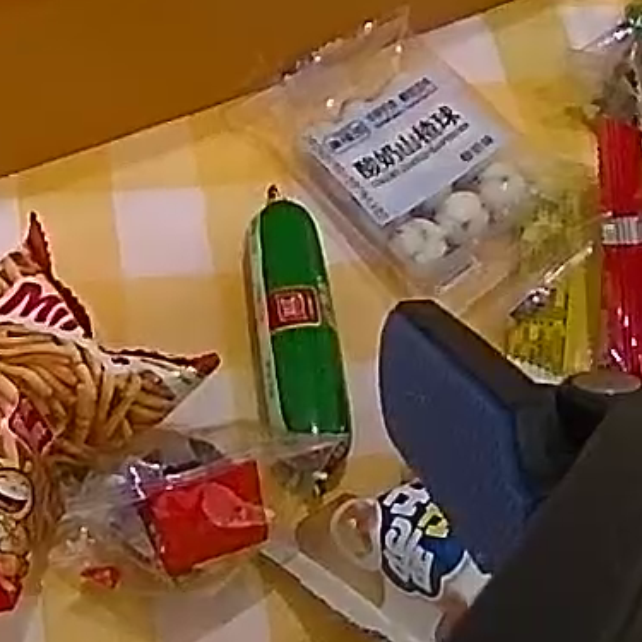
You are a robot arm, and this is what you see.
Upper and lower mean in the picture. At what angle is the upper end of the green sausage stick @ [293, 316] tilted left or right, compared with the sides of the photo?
6° left

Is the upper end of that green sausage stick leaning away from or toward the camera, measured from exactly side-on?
away

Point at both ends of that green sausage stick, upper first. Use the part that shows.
[278, 188] and [306, 444]

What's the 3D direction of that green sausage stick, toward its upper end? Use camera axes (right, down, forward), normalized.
x=-0.11, y=-0.88, z=0.46

